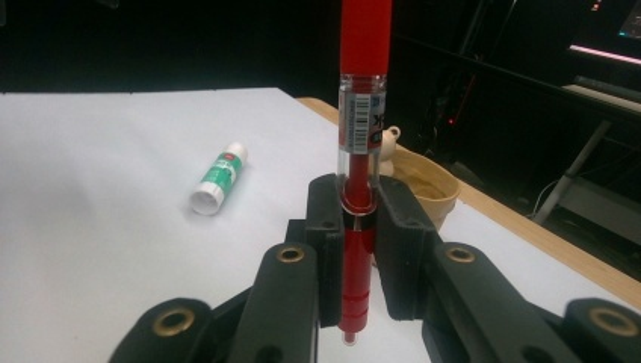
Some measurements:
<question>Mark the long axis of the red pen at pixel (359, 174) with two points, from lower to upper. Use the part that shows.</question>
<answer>(355, 344) and (363, 0)</answer>
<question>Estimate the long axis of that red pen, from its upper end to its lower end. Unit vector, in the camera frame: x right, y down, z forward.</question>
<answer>[0.03, 0.89, 0.45]</answer>
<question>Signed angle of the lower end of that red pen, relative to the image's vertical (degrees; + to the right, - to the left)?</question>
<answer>-1</answer>
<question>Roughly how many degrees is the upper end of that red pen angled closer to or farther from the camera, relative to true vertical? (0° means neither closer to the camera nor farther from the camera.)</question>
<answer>farther by 1°</answer>
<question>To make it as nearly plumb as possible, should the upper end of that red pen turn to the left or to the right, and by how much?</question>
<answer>turn it right by 15°</answer>
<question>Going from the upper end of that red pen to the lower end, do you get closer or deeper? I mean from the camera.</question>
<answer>deeper</answer>
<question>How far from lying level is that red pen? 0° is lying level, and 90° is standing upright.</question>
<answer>75°</answer>
